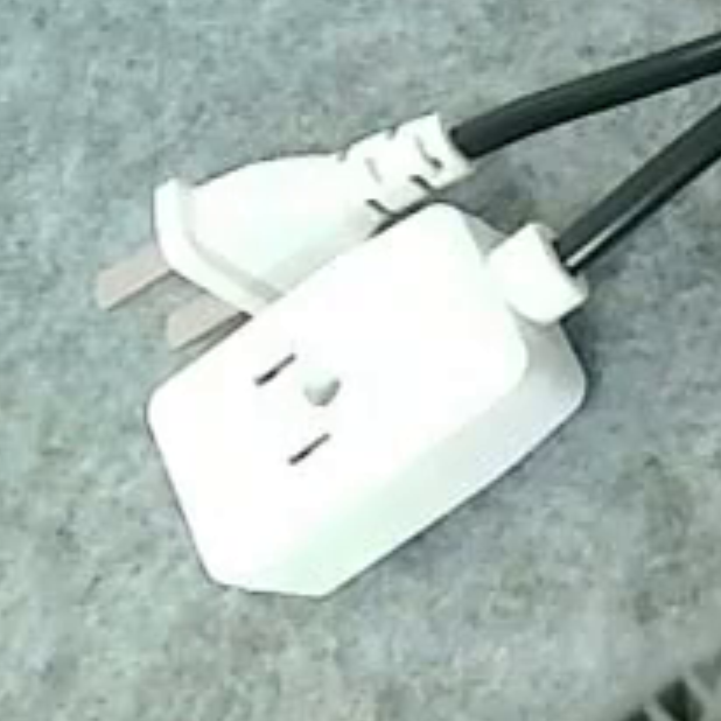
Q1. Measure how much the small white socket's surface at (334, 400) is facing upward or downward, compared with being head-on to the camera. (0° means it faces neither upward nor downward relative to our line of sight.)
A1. upward by 14°

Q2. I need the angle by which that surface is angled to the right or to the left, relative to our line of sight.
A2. to the left by 36°

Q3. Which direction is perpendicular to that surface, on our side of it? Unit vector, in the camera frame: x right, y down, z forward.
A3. x=-0.56, y=-0.22, z=-0.80

